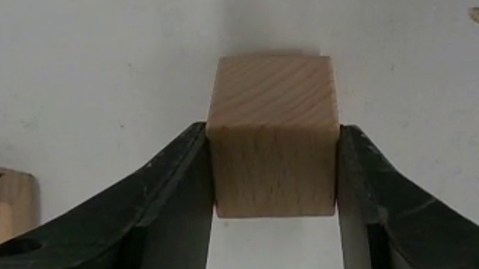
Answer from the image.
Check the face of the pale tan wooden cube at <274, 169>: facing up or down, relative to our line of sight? Down.
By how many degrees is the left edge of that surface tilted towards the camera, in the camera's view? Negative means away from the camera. -2
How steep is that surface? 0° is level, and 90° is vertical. 6 degrees.
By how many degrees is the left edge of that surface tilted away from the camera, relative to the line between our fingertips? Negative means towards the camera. 0
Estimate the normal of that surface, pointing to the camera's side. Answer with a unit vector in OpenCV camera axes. (-0.08, 0.54, -0.84)
